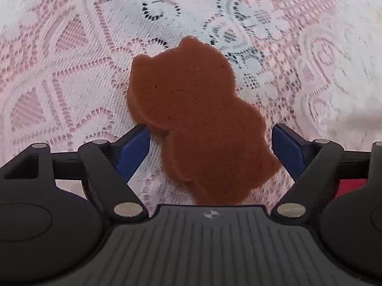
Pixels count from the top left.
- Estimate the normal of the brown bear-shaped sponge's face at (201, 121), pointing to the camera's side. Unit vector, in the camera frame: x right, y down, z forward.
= x=0.27, y=-0.15, z=-0.95
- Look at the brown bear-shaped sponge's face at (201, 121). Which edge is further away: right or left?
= right
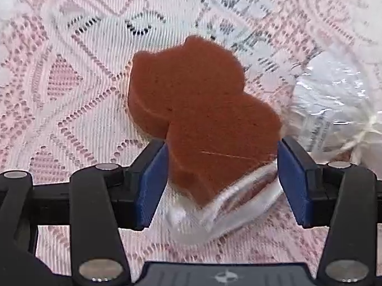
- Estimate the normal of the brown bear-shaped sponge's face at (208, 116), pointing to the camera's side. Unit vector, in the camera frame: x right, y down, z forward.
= x=0.17, y=-0.45, z=-0.88
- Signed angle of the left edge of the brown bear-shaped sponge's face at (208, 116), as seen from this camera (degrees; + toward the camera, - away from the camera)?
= 13
